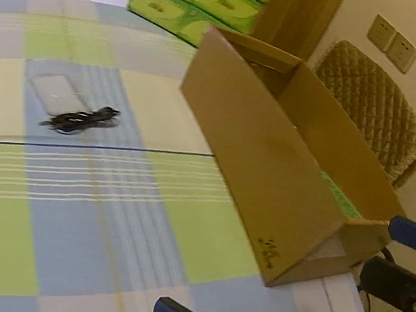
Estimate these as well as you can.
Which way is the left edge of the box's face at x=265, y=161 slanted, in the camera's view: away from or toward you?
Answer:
Away from me
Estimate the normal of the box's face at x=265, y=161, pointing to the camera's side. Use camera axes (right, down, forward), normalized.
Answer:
x=-0.82, y=-0.06, z=-0.57
